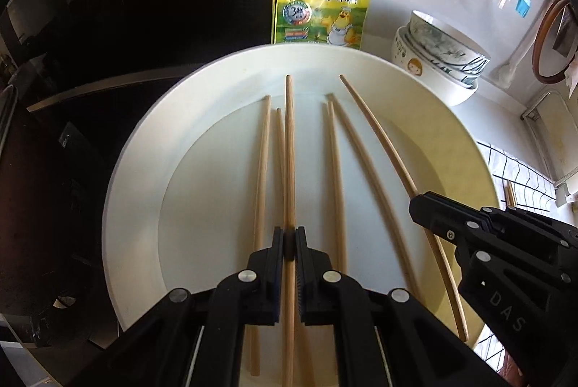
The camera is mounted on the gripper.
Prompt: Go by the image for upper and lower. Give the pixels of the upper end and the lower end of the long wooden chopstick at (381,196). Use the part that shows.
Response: (333,95) and (416,301)

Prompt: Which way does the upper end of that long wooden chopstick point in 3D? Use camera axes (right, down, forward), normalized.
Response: [-0.29, -0.91, 0.29]

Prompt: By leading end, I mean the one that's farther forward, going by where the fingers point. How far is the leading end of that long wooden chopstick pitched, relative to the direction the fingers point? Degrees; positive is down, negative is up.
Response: -53

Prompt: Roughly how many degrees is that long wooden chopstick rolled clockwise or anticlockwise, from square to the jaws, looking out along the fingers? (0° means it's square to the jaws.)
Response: 21° anticlockwise.

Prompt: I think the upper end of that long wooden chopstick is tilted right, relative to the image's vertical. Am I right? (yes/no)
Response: No.

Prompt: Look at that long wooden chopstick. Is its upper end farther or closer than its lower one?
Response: Farther.

